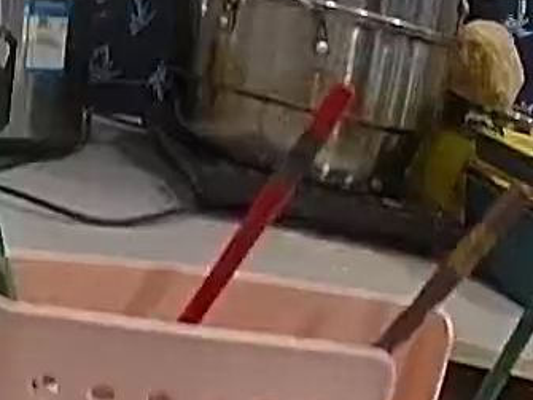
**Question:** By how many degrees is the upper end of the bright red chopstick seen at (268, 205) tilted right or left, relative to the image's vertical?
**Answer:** right by 35 degrees

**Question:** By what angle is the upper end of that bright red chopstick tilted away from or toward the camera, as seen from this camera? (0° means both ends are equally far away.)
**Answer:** toward by 4 degrees

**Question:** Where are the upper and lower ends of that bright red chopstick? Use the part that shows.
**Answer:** (350, 87) and (185, 325)

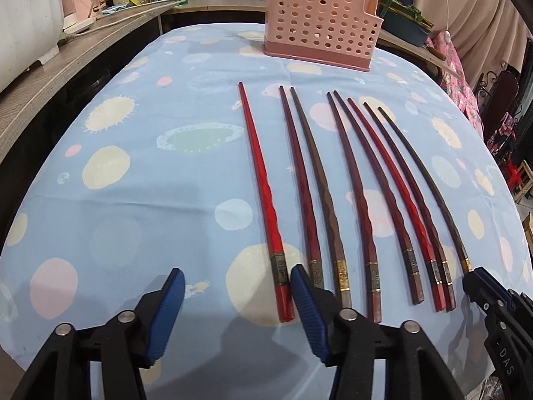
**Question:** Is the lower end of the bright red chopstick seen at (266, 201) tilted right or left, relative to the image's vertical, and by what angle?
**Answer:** right by 11 degrees

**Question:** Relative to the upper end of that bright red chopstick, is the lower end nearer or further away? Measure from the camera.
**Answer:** nearer

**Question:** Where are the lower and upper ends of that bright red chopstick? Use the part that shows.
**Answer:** (287, 322) and (239, 82)

